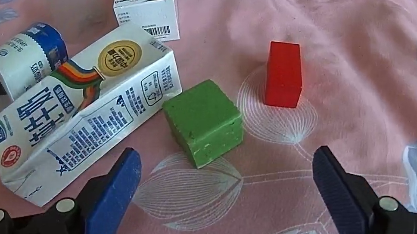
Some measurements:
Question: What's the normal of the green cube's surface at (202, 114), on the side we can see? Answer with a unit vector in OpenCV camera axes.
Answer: [-0.08, -0.51, -0.85]

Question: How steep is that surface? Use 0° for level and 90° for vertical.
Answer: 2 deg

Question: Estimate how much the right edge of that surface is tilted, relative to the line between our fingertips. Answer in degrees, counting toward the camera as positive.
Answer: 2

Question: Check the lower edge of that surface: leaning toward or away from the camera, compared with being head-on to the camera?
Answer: toward the camera

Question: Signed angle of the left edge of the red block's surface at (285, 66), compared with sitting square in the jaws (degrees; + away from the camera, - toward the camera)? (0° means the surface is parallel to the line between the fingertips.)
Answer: 2

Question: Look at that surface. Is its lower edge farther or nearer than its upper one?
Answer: nearer

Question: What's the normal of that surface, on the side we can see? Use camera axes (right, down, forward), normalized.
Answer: [-0.09, -0.55, -0.83]

